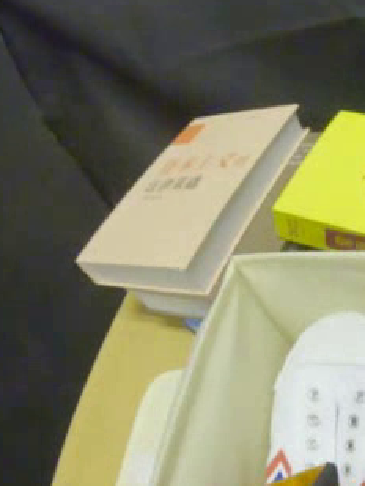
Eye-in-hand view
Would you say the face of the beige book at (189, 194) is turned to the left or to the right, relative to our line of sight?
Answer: left
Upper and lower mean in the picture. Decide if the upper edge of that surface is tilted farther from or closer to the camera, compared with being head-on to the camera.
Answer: farther
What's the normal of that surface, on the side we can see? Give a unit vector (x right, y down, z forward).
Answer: (-0.49, -0.67, -0.57)
